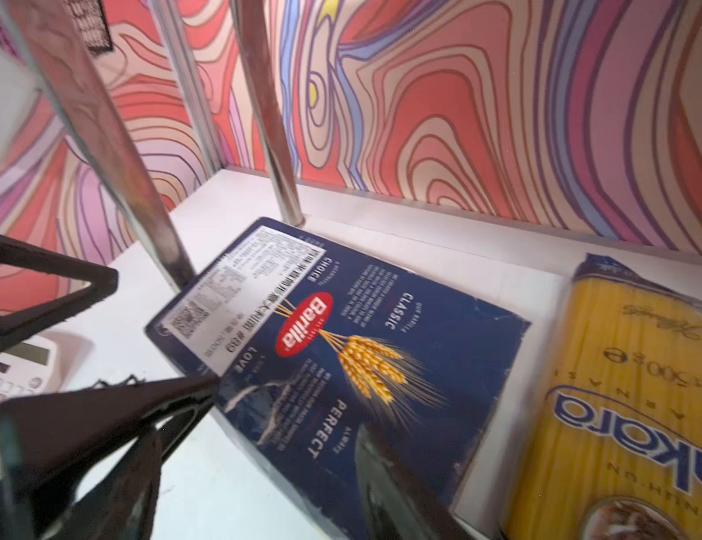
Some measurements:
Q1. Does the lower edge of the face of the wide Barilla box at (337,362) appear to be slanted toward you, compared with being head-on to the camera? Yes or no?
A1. Yes

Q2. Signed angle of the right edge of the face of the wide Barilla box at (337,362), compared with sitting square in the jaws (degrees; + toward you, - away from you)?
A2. 11

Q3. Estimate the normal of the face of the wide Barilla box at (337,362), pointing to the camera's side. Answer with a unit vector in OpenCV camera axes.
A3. [0.04, -0.64, -0.77]

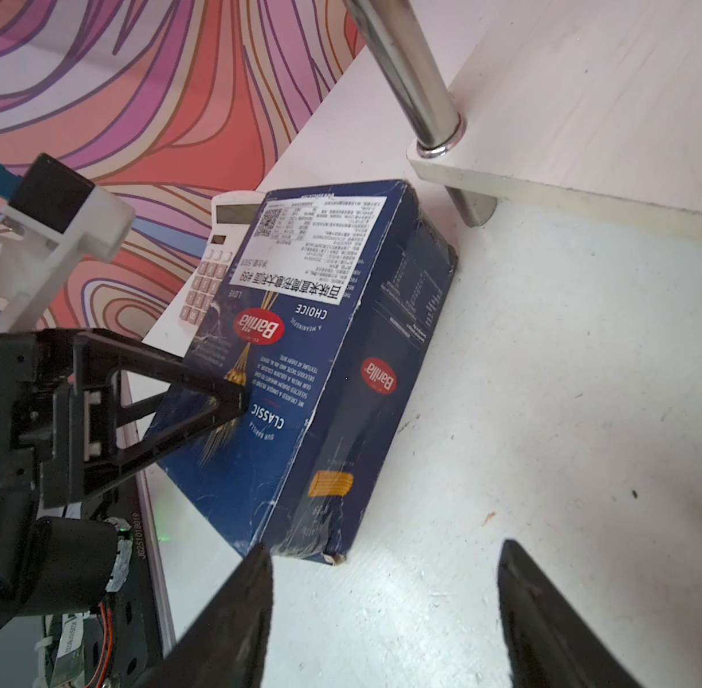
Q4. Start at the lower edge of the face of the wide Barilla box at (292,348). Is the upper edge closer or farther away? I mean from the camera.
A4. Farther away

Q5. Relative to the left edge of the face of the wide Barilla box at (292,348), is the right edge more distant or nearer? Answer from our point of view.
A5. Nearer

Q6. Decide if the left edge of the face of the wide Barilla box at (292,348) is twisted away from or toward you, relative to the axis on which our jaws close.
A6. Away

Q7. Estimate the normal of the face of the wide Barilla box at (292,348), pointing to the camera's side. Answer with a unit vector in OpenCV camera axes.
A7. [-0.57, -0.39, -0.72]

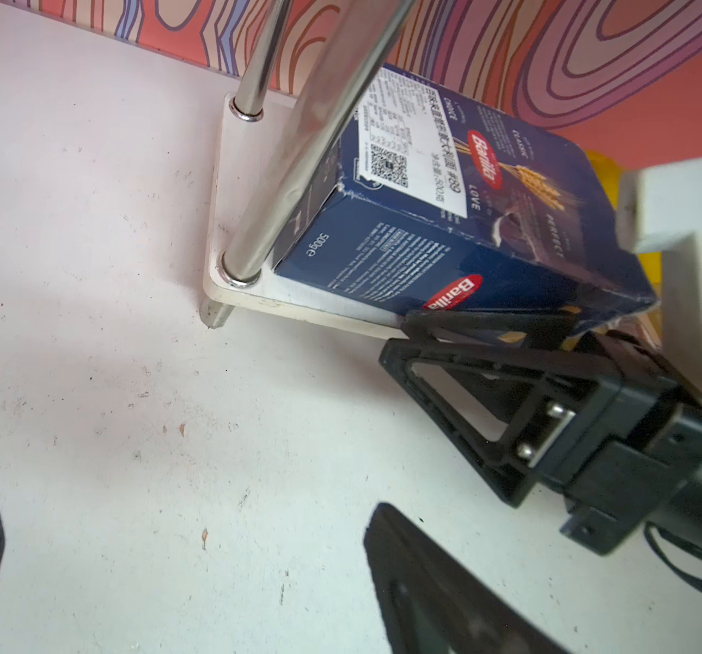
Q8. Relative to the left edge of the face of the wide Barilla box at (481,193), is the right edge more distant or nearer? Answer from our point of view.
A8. More distant

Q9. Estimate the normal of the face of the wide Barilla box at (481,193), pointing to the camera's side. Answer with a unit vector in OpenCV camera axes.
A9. [0.58, -0.42, -0.70]

